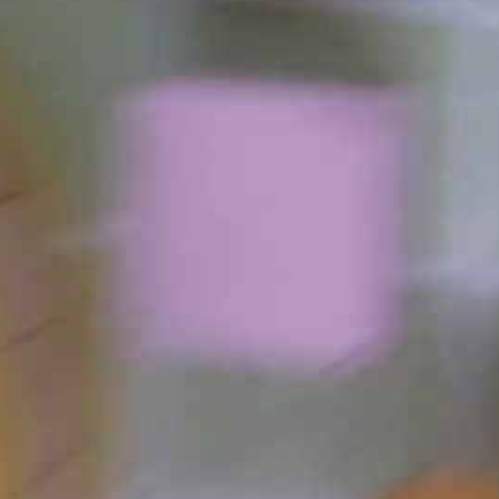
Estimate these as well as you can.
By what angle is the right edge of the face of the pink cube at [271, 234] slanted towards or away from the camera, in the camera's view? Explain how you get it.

Normal (right, down, forward): (-0.27, 0.22, -0.94)
Result: 15 degrees towards.

